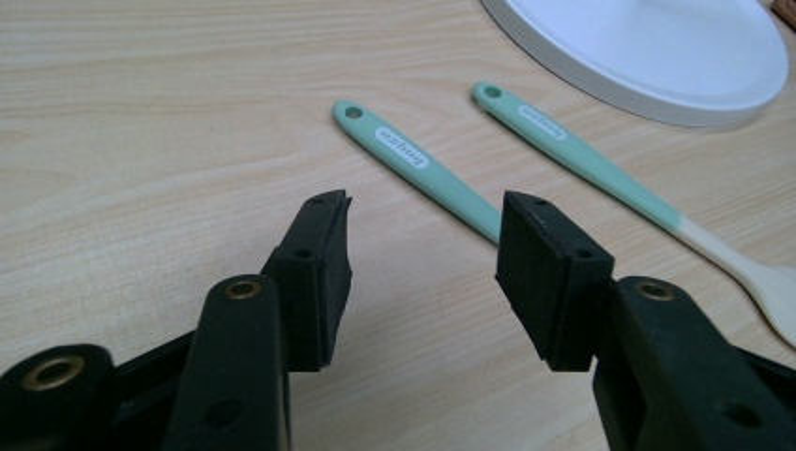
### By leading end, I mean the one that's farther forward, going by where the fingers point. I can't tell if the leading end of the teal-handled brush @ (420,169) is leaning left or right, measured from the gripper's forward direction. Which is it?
left

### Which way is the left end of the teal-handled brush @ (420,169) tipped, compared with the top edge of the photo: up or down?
up

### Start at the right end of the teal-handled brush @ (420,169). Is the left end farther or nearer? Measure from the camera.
farther

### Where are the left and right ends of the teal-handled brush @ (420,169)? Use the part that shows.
(334,103) and (504,234)

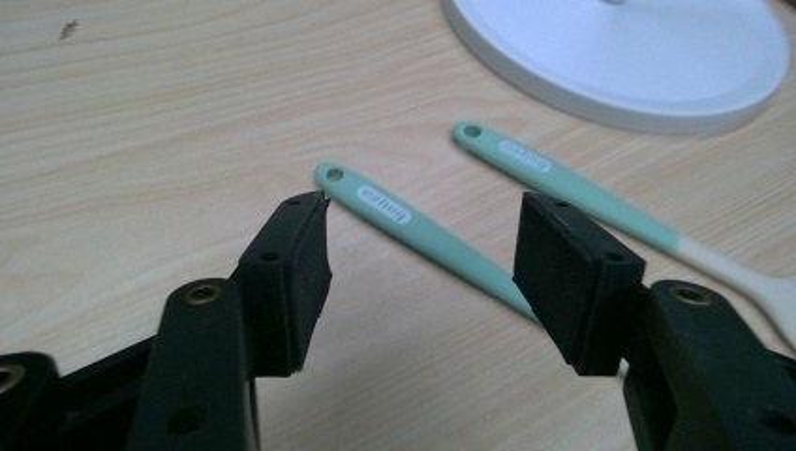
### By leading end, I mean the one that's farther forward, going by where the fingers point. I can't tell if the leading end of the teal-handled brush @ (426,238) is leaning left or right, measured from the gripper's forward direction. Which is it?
left

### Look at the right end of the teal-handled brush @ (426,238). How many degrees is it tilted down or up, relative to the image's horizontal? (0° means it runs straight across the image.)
32° down

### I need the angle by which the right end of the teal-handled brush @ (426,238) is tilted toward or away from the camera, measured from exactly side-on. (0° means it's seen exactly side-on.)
8° toward the camera

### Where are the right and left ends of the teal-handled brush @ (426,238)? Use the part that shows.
(542,310) and (316,169)

